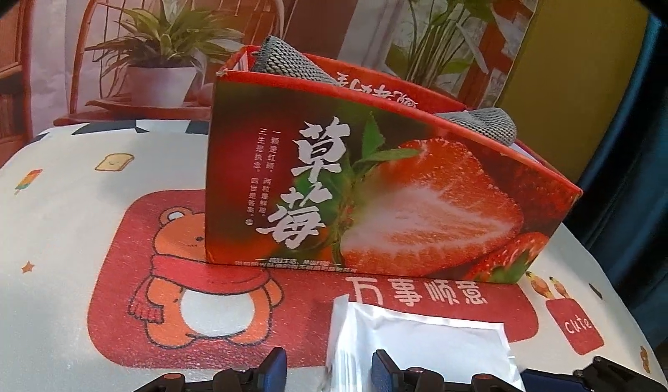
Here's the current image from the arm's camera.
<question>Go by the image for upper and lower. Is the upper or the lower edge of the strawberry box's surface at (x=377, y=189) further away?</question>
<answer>lower</answer>
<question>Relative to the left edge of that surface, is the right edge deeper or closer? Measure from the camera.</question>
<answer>deeper</answer>
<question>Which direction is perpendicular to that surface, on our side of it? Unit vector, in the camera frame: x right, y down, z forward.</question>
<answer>(0.18, 0.52, -0.83)</answer>
